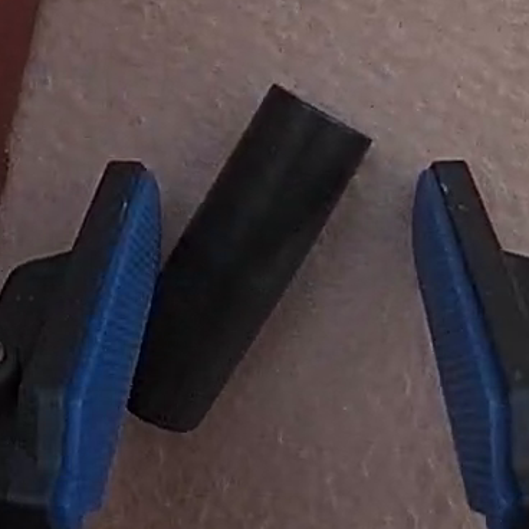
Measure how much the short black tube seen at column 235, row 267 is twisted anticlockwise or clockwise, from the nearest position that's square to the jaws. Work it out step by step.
Ends: upper column 321, row 106; lower column 147, row 424
Axis, lower to upper (right, down, forward): x=0.46, y=-0.86, z=-0.23
Fingers: x=0.02, y=-0.57, z=0.82
Result: Clockwise by 29 degrees.
